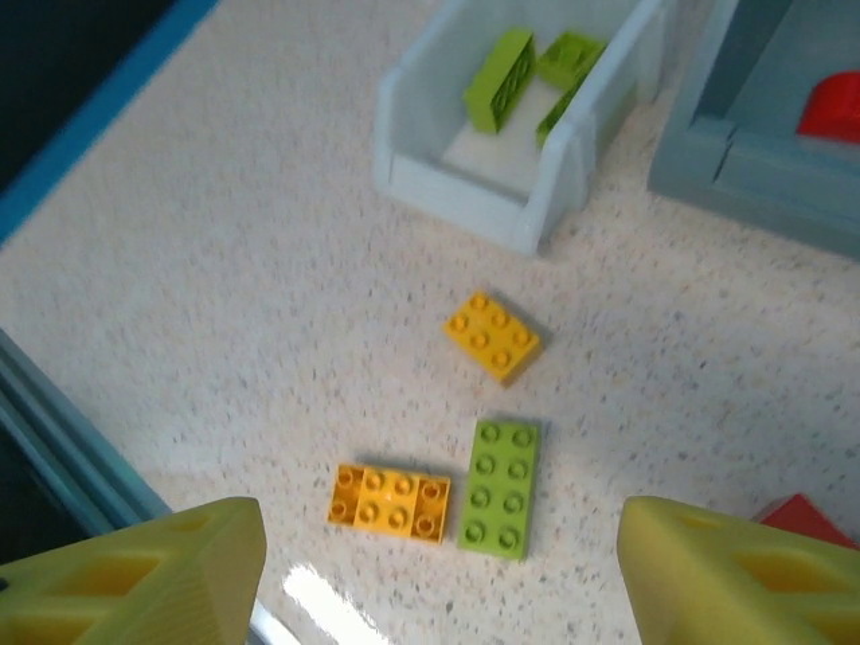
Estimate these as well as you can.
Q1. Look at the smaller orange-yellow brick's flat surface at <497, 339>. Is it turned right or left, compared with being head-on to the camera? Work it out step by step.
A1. Normal (right, down, forward): (-0.28, -0.37, -0.89)
Result: left

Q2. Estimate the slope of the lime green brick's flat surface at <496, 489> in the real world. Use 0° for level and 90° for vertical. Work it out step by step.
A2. Normal (right, down, forward): (-0.24, -0.38, -0.90)
Up: (-0.28, -0.38, -0.88)
Result: 3°

